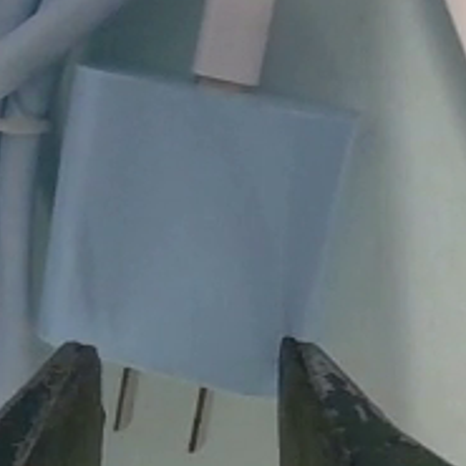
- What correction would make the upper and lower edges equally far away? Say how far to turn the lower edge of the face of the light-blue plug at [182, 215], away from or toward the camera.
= turn it toward the camera by 7 degrees
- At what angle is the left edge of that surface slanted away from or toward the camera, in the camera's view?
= away by 5 degrees
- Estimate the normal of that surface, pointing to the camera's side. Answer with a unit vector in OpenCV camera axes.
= (-0.04, 0.14, -0.99)
